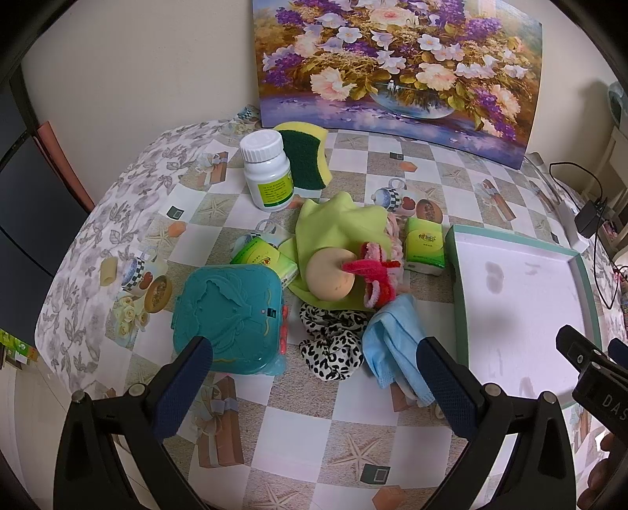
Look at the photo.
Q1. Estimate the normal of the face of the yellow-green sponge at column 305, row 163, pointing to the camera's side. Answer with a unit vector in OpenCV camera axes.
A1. x=-0.25, y=0.84, z=-0.49

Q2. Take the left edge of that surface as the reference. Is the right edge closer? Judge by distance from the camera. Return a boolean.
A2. true

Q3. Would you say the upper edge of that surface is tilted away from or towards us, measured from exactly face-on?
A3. towards

